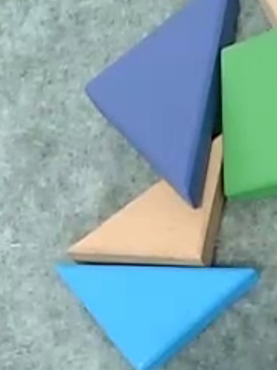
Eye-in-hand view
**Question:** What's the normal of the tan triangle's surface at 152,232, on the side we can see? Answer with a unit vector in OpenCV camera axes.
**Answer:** x=-0.44, y=-0.52, z=-0.73

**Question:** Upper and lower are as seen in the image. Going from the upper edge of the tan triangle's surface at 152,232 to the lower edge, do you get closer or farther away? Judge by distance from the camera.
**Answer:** Closer.

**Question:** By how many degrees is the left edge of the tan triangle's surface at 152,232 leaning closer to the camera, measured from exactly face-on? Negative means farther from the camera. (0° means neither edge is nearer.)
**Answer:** -29

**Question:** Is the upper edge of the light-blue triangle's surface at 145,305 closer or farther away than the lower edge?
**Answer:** Farther away.

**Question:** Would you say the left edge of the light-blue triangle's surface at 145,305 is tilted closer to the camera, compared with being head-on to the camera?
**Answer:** No.

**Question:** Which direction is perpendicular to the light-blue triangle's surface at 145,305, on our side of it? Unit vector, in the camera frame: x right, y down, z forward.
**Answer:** x=-0.34, y=-0.40, z=-0.85

